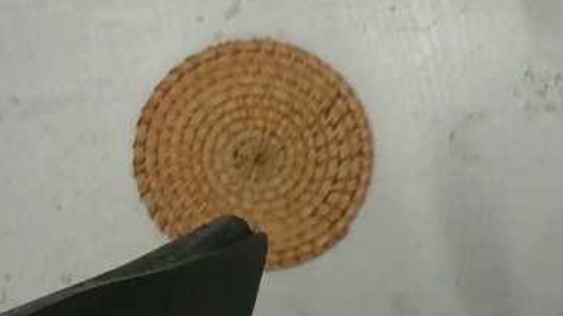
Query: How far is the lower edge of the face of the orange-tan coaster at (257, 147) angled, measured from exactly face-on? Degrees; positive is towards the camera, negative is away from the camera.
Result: -5
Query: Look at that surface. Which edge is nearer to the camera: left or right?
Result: right
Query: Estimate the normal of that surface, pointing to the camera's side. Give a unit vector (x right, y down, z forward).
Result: [-0.17, 0.09, -0.98]
